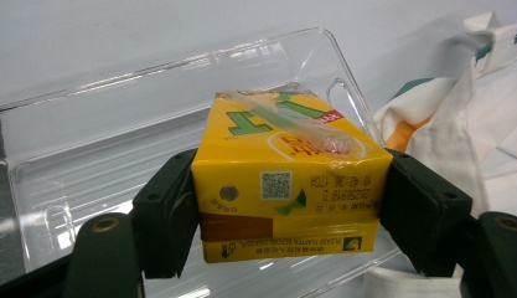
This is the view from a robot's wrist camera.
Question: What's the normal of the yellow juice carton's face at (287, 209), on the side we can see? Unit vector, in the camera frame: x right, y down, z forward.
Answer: x=0.04, y=0.31, z=-0.95

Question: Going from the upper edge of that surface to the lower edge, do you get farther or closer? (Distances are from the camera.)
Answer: Farther

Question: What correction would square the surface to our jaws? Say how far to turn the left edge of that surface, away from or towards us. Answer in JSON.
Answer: {"turn": "away", "degrees": 3}

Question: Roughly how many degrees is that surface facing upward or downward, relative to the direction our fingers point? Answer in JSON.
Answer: {"direction": "down", "degrees": 1}

